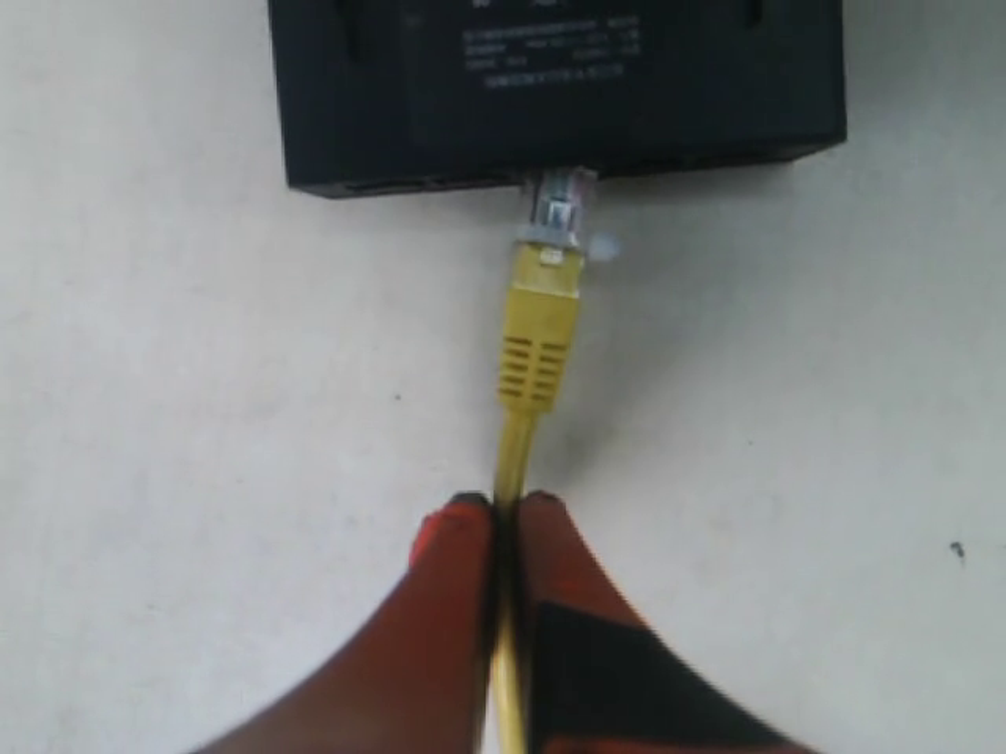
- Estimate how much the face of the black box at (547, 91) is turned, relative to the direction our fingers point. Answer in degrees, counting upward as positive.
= 15
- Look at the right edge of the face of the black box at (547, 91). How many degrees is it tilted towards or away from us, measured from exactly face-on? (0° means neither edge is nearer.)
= Towards by 2 degrees
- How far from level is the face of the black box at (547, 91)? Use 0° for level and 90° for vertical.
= 4 degrees
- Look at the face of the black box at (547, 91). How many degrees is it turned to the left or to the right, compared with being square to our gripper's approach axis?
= Left by 6 degrees
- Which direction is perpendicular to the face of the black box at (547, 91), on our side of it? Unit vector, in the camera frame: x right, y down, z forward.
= x=-0.09, y=0.15, z=-0.98
